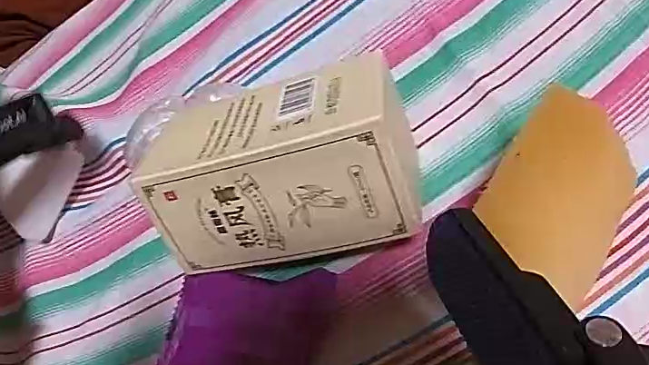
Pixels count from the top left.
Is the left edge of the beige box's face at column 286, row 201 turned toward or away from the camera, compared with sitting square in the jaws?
Away
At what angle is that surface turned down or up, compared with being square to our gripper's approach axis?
Down by 8 degrees
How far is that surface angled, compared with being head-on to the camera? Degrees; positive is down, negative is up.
37
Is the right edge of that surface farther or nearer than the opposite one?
Nearer
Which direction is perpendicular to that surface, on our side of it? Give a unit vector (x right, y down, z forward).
[-0.12, 0.58, -0.81]
